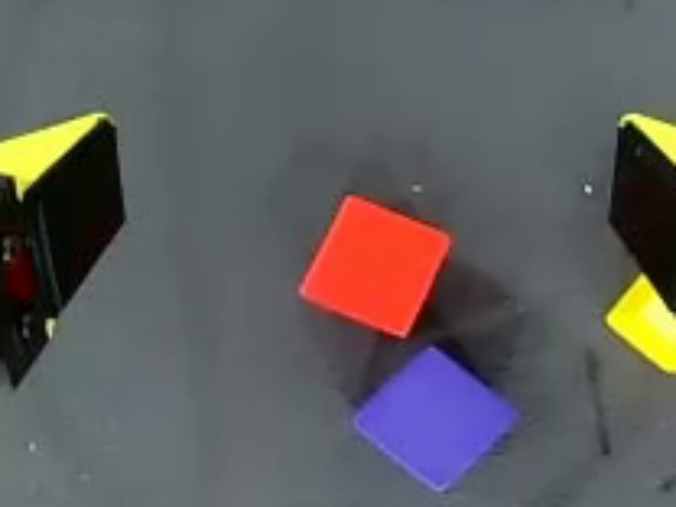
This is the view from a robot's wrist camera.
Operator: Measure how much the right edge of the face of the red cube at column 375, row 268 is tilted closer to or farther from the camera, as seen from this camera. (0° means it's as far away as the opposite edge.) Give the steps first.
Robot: Normal (right, down, forward): [-0.05, -0.14, -0.99]
Result: 0 degrees
